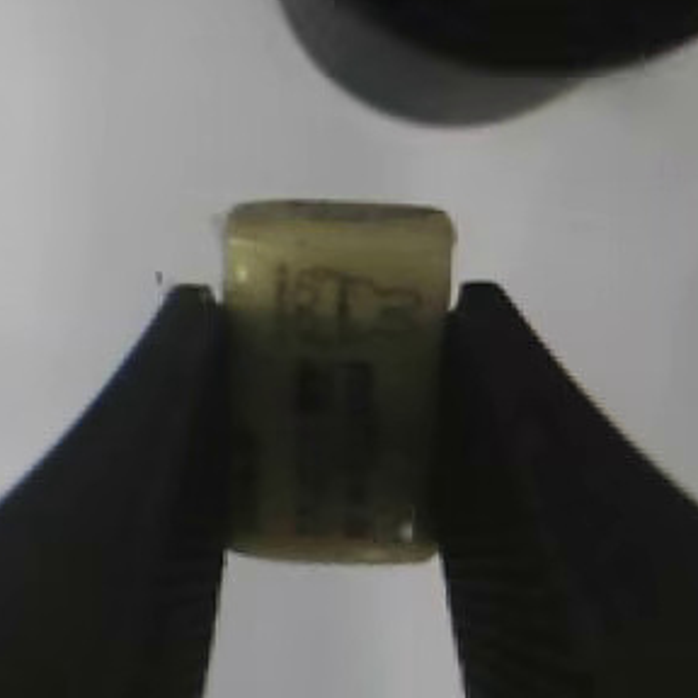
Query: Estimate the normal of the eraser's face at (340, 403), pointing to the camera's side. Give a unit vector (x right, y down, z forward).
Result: [-0.04, 0.42, -0.91]
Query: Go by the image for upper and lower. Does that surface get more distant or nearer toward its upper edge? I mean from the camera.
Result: Nearer
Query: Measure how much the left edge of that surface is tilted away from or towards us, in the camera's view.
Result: 3° away
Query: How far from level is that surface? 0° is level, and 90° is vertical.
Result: 17°
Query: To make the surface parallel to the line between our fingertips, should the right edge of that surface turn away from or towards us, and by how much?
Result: Turn it 4° away from us
